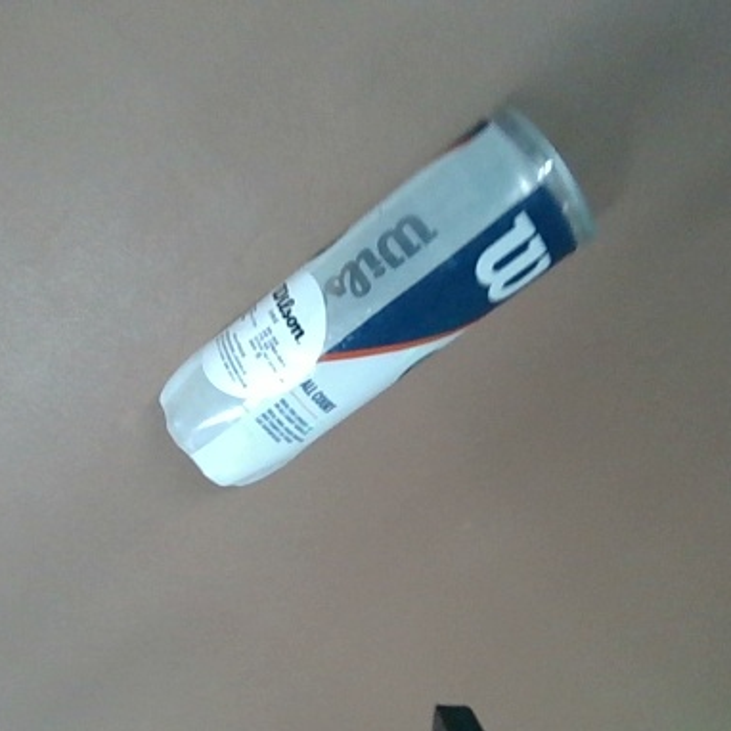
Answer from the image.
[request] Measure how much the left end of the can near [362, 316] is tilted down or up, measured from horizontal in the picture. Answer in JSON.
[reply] {"direction": "down", "degrees": 37}
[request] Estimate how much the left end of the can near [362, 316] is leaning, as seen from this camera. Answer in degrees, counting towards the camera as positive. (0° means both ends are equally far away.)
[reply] -4
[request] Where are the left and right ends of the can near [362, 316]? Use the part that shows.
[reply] [182, 450] and [566, 165]
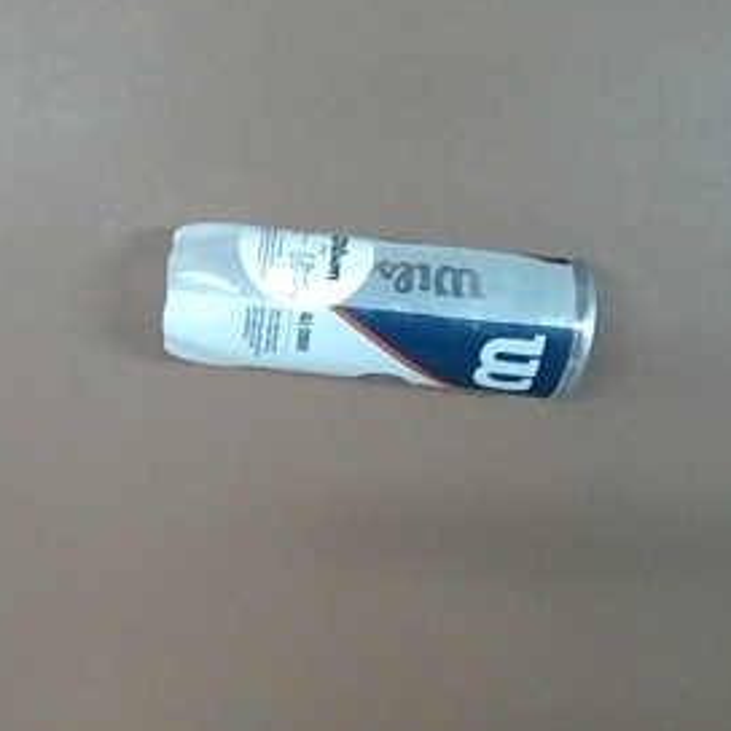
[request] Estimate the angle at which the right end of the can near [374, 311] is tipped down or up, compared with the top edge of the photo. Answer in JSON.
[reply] {"direction": "down", "degrees": 7}
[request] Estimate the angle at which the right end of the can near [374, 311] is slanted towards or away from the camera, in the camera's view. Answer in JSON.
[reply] {"direction": "away", "degrees": 8}
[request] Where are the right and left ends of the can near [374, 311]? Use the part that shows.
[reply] [593, 339] and [167, 285]
